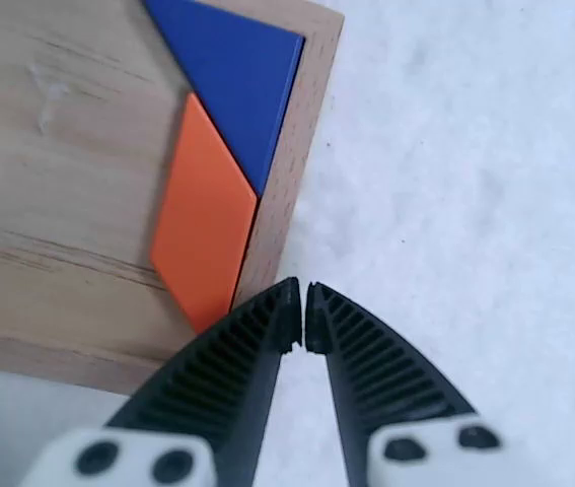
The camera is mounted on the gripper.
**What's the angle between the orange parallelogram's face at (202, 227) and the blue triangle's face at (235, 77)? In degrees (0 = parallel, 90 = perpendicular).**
2 deg

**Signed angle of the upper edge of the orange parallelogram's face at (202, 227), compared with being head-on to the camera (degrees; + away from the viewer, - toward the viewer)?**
0

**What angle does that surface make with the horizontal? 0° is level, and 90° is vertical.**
6 deg

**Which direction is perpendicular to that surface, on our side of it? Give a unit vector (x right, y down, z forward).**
x=-0.07, y=0.03, z=-1.00

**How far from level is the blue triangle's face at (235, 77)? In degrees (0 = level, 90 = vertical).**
4 deg

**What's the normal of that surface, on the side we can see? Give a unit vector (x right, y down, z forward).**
x=-0.04, y=0.00, z=-1.00

